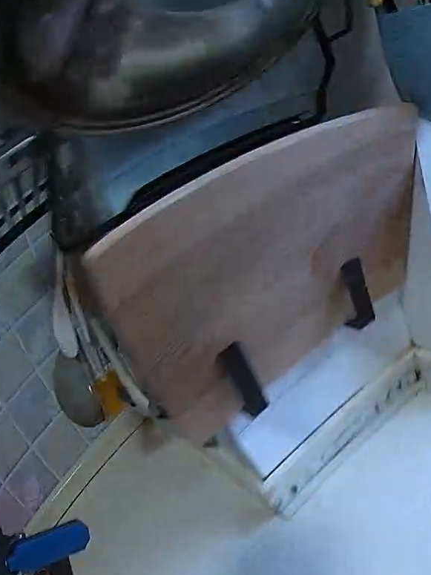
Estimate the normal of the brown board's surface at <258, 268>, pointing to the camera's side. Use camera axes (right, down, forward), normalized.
(0.48, 0.36, -0.80)
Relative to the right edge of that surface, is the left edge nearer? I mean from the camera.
yes
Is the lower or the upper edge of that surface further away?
lower
